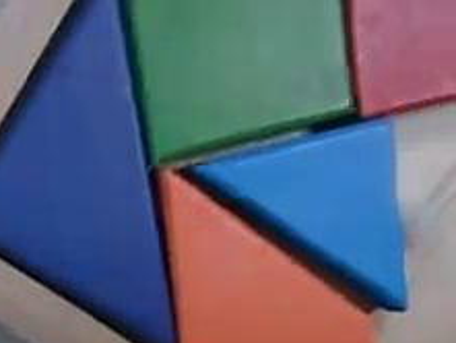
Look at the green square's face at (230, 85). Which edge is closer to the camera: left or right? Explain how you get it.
Normal (right, down, forward): [0.38, -0.06, -0.92]
Result: the left edge
